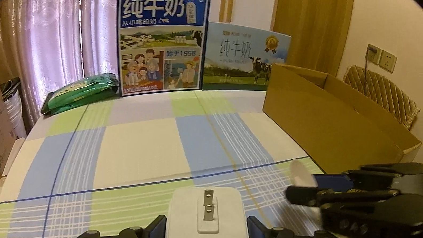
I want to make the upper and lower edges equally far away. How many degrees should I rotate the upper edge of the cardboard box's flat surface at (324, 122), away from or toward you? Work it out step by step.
Normal (right, down, forward): [-0.93, 0.11, -0.34]
Result: Turn it 4° away from me.
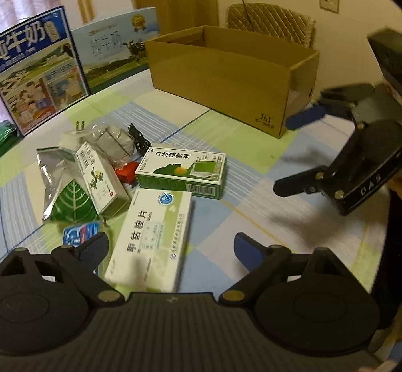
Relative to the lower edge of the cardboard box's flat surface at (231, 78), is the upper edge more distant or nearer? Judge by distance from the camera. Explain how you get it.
Normal (right, down, forward): [-0.66, 0.61, -0.44]
Result: Nearer.
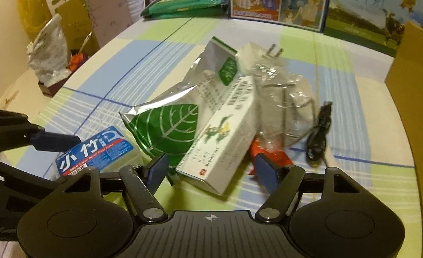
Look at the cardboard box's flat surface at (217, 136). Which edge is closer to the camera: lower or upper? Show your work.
Normal (right, down, forward): [-0.52, -0.65, -0.56]
Result: The lower edge.
